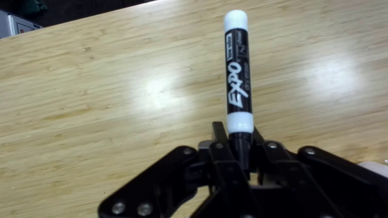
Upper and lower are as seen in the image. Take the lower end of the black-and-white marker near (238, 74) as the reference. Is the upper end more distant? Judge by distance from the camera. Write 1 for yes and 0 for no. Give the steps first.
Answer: Ends: upper (235, 10); lower (240, 133)
Axis, lower to upper (right, down, forward): (0.01, -0.97, 0.25)
Result: 1
